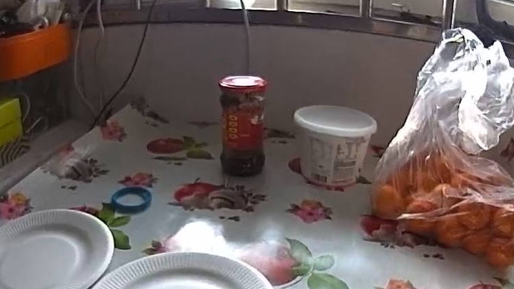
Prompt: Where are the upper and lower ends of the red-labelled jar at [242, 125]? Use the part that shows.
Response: [242, 75] and [242, 176]

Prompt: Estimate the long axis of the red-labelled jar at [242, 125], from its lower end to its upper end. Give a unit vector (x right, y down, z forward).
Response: [0.02, -0.93, -0.37]

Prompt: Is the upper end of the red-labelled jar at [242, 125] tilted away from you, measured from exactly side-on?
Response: No

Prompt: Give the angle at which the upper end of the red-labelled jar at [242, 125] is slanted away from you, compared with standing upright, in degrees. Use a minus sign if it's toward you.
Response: 1

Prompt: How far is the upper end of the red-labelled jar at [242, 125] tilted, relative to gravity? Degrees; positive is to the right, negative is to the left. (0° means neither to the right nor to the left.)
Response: 0

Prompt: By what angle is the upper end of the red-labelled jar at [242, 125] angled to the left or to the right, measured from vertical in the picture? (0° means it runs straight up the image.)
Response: 0 degrees

